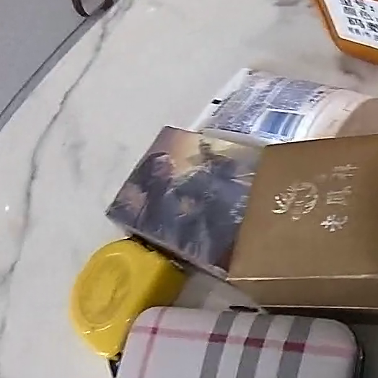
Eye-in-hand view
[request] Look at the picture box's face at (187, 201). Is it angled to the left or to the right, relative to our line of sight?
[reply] left
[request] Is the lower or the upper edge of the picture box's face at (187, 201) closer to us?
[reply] lower
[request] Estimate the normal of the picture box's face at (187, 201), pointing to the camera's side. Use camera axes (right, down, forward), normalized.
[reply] [-0.54, -0.54, -0.65]
